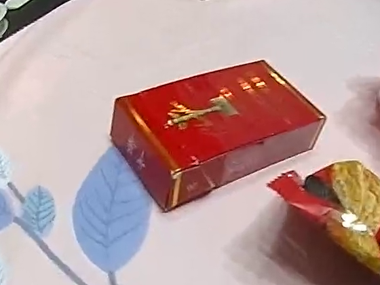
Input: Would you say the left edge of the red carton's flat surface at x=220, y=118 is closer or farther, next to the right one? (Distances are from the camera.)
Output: Closer.
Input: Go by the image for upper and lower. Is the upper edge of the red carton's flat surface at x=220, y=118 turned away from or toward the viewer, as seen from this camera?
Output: Away.
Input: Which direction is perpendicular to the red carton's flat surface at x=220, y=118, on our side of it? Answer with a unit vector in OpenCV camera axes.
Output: x=0.09, y=-0.74, z=-0.67
